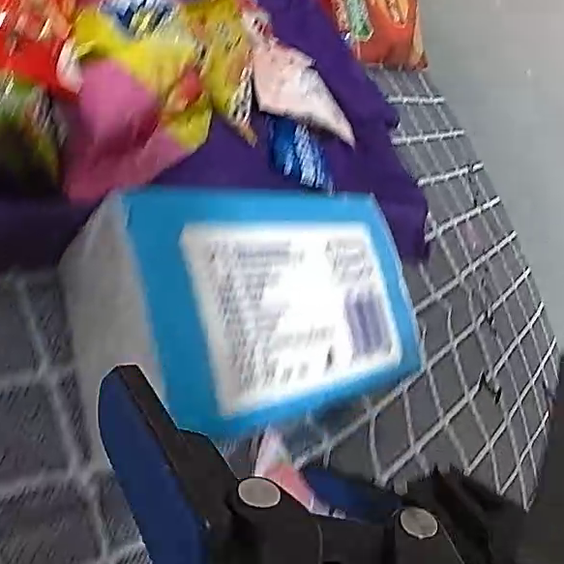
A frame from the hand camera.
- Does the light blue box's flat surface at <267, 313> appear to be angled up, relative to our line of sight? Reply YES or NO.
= YES
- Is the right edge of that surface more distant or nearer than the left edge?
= more distant
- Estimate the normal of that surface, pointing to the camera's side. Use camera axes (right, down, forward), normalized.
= (0.67, -0.34, -0.65)
